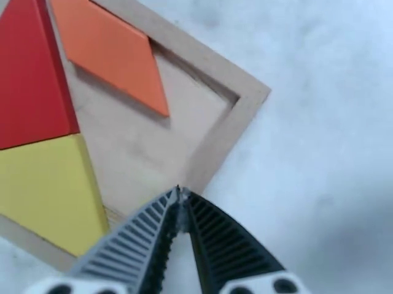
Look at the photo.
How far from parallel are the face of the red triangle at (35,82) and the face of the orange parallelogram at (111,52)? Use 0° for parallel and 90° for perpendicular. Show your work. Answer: Normal (right, down, forward): (-0.01, 0.20, -0.98)
Other normal: (-0.01, 0.21, -0.98)
Result: 1°
